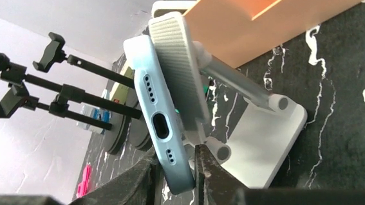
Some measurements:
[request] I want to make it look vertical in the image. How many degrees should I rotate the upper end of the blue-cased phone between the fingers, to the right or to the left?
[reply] Turn it 16° right.
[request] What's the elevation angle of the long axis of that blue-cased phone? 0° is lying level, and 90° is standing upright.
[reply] 34°.
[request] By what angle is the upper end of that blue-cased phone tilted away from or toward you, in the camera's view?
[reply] 4° toward.
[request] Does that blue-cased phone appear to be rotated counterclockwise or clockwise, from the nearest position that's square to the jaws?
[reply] CCW.
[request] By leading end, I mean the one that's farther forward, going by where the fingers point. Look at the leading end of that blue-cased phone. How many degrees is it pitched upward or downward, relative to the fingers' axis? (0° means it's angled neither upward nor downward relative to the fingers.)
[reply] 46° up.
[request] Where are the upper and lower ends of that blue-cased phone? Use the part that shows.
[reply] (136, 36) and (181, 192)
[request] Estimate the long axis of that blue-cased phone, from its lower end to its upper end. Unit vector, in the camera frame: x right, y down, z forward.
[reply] (-0.27, -0.96, -0.04)
